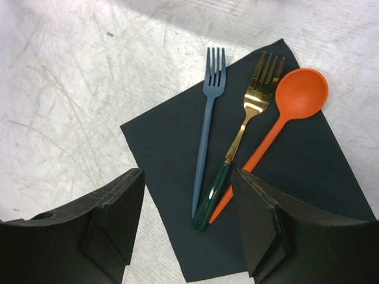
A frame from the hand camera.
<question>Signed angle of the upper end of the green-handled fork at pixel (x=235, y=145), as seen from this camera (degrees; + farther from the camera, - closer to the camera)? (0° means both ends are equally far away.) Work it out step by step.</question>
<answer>Ends: upper (x=277, y=55); lower (x=195, y=230)
Axis, lower to upper (right, down, forward): (0.39, -0.90, -0.18)
Result: -8</answer>
